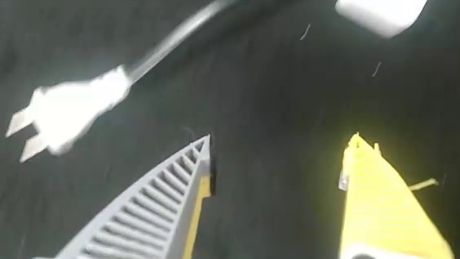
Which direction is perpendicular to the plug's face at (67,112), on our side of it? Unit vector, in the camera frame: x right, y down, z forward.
(-0.09, 0.08, -0.99)
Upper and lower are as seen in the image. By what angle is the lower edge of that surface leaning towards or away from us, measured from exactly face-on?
away from us by 2°
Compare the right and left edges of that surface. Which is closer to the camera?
the right edge
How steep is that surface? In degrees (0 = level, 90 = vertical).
2°
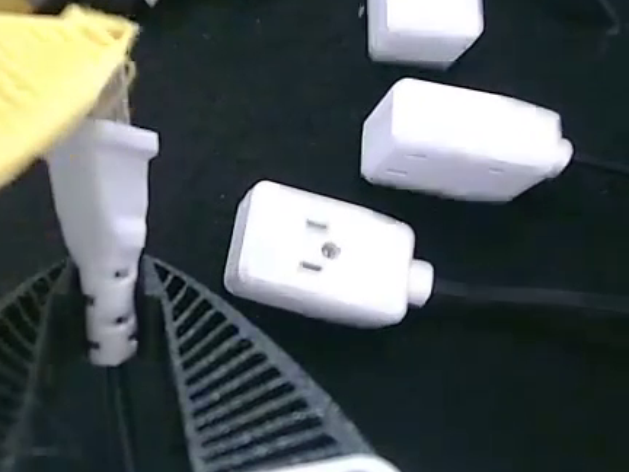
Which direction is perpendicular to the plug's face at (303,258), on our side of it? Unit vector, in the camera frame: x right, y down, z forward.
(0.32, -0.20, -0.93)
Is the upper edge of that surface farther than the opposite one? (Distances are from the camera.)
yep
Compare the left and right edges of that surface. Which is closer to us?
the left edge
